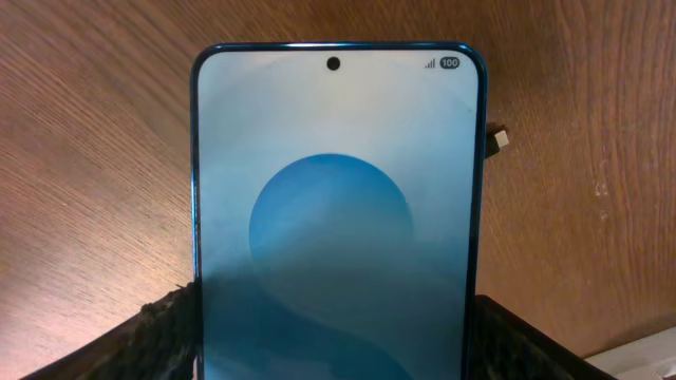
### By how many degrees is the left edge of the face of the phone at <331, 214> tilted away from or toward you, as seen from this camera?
3° away

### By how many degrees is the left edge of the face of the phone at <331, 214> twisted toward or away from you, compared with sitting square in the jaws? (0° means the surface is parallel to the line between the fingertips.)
1° away

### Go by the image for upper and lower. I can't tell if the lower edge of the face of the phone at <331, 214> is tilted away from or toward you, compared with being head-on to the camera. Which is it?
Away

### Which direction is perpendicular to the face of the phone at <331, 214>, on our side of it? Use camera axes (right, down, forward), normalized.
(-0.02, 0.21, -0.98)

